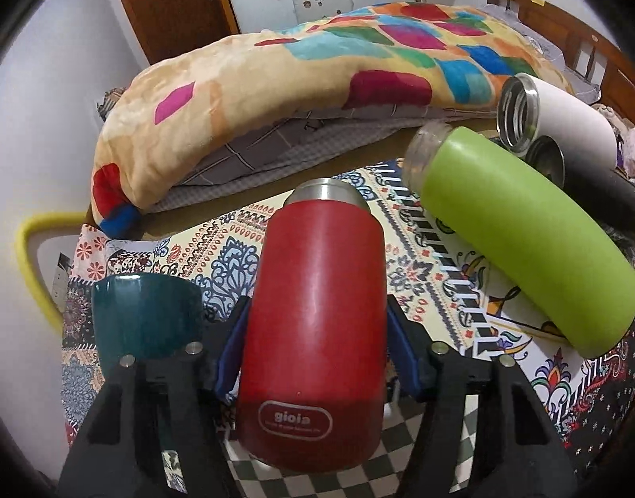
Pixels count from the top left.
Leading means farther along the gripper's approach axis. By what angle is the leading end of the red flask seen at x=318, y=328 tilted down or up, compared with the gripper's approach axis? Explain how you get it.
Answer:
Ends: upper x=329, y=179; lower x=305, y=472
Axis, lower to upper (right, down, forward): (0.08, -0.87, 0.48)
Fingers: (-0.01, -0.31, 0.95)
Result: Up by 43 deg
